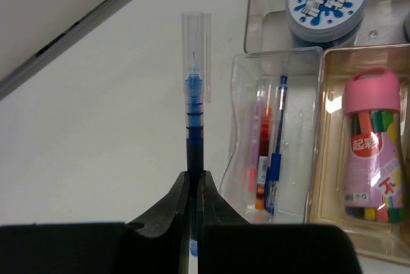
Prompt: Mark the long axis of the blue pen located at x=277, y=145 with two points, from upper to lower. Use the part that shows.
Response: x=285, y=76 and x=269, y=213

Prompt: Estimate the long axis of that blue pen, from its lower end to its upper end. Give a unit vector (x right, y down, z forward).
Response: x=0.13, y=-0.99, z=0.07

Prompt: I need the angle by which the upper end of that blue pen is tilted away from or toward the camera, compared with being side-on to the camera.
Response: Away from the camera by 5 degrees.

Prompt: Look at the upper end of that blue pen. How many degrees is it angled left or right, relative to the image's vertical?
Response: Right by 7 degrees.

